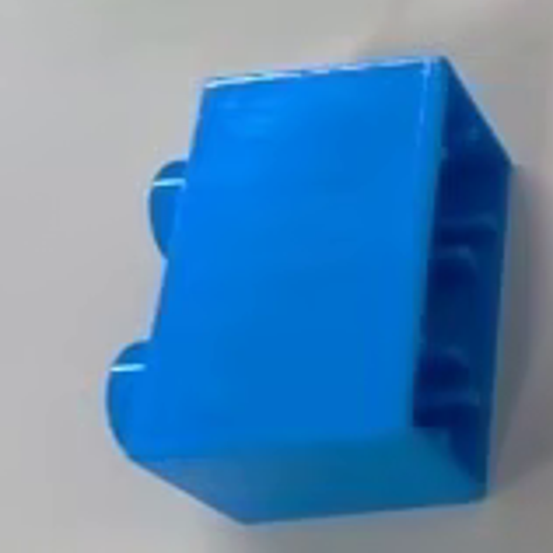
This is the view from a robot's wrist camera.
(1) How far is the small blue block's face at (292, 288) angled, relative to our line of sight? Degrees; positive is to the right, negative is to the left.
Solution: -30
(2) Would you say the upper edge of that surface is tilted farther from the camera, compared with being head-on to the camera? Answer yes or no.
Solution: yes
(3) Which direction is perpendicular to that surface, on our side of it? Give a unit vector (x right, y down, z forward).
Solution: [-0.46, -0.42, -0.78]
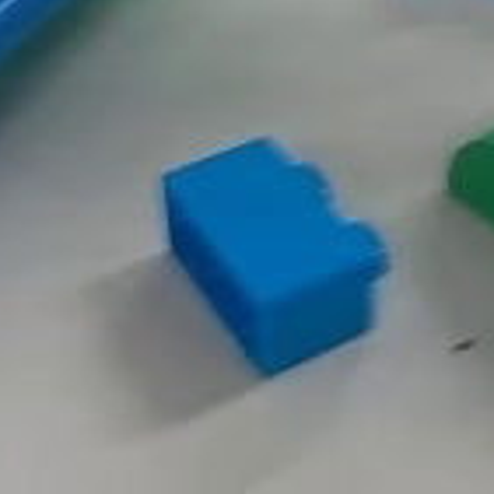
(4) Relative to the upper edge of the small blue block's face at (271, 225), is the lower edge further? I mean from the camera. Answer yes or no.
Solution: no
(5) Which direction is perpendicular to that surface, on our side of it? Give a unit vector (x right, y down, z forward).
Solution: [-0.05, -0.70, -0.71]
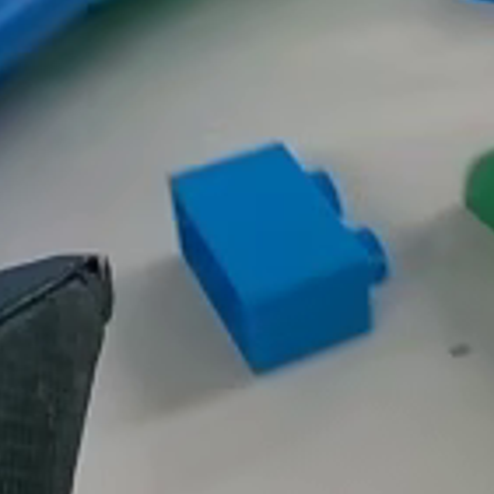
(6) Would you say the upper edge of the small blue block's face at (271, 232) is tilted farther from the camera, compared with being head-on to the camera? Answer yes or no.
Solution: yes
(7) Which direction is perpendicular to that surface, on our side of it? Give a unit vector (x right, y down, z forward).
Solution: [-0.12, -0.73, -0.67]
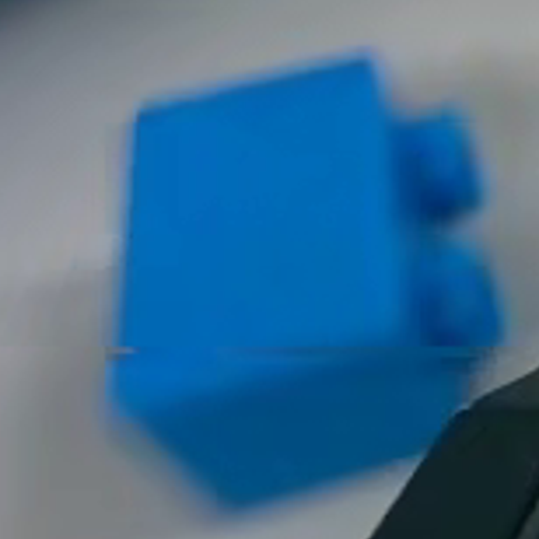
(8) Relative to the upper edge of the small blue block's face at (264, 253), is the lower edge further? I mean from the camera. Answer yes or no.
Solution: no
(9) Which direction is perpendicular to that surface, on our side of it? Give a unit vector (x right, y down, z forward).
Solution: [-0.46, -0.59, -0.66]
